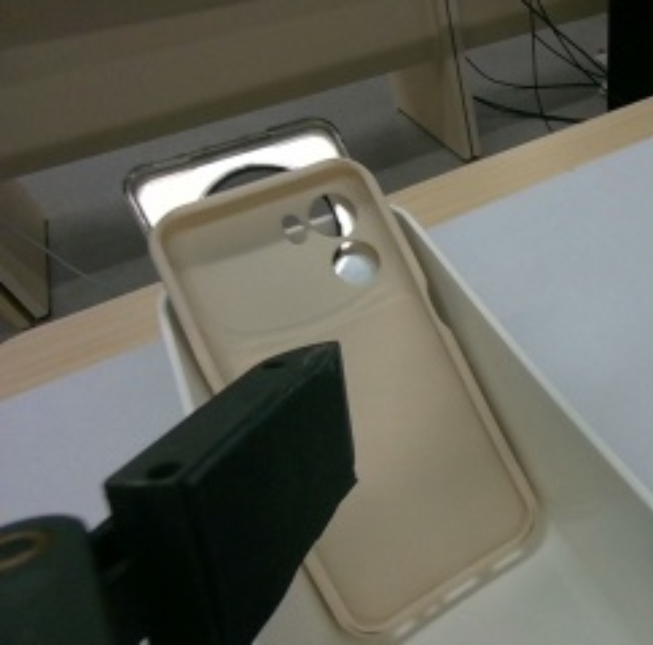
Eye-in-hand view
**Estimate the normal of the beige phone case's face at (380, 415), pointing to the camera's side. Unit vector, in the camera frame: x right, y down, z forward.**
(-0.10, -0.17, -0.98)

